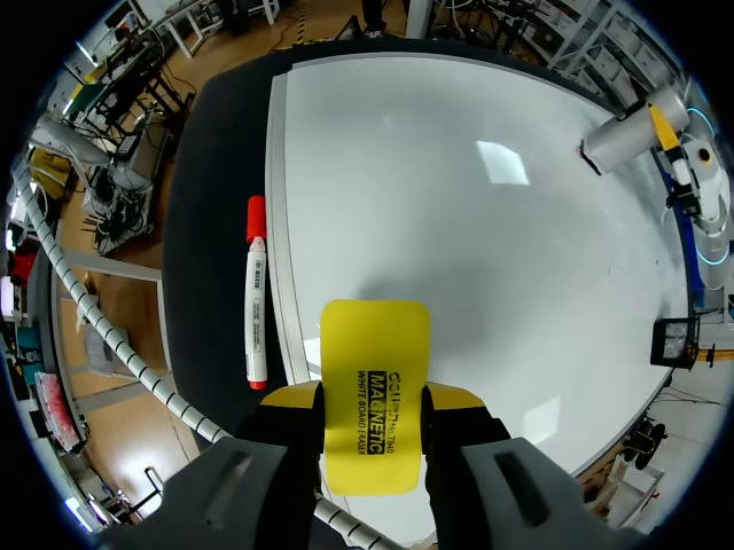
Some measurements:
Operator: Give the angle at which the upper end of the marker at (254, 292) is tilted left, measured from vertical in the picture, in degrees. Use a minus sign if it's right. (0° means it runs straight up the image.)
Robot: 0
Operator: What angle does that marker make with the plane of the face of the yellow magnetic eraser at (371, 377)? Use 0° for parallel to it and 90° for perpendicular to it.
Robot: 5 degrees
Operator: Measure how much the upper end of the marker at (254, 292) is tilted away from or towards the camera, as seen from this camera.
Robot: Away by 5 degrees
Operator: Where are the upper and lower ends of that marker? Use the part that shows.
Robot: (261, 195) and (260, 389)
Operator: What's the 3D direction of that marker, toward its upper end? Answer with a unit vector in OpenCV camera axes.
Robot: [-0.03, -0.99, 0.14]
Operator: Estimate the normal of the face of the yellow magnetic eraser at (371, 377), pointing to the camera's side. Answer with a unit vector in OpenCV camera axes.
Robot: [0.03, -0.23, -0.97]
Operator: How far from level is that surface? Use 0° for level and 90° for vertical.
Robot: 6 degrees
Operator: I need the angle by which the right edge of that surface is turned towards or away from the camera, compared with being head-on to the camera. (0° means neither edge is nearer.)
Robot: Away by 2 degrees
